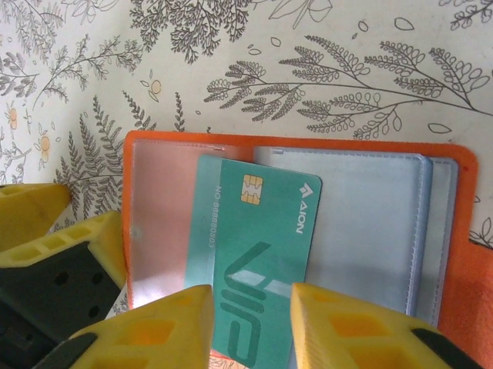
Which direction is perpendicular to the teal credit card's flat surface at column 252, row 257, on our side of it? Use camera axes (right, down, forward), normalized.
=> x=-0.45, y=0.01, z=-0.89
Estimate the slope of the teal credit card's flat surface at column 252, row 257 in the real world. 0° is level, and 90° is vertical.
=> 6°
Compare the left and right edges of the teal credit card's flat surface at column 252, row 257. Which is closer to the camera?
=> right
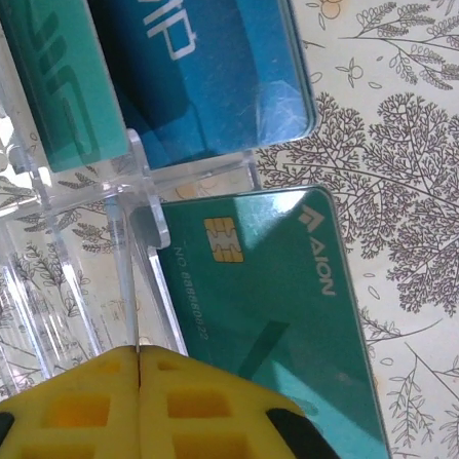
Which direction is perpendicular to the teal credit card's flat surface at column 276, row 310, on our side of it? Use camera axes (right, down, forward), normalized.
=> x=-0.56, y=0.36, z=-0.75
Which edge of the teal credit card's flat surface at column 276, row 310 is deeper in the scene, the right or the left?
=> left
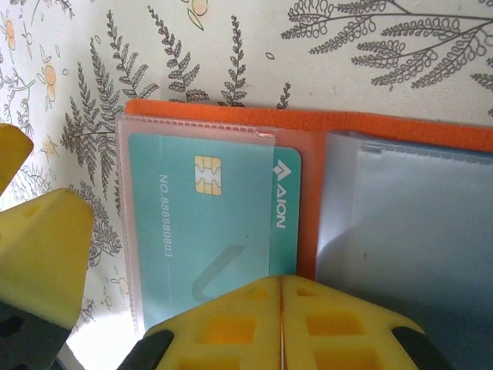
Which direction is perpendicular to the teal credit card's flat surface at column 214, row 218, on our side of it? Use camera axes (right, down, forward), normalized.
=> x=-0.41, y=0.32, z=-0.86
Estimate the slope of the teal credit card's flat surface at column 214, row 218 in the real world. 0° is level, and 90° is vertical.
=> 17°
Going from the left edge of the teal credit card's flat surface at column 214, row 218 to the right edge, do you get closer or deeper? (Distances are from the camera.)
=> closer
